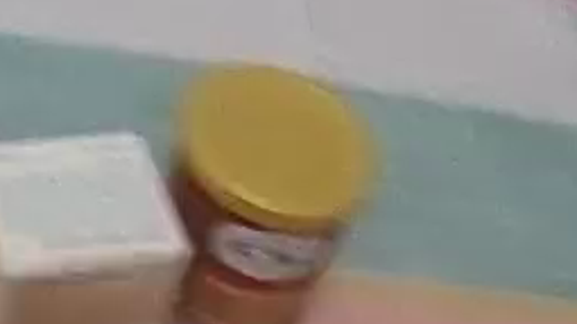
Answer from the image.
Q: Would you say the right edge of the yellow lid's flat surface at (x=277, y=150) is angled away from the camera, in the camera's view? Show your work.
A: Normal (right, down, forward): (0.31, -0.65, -0.69)
Result: yes
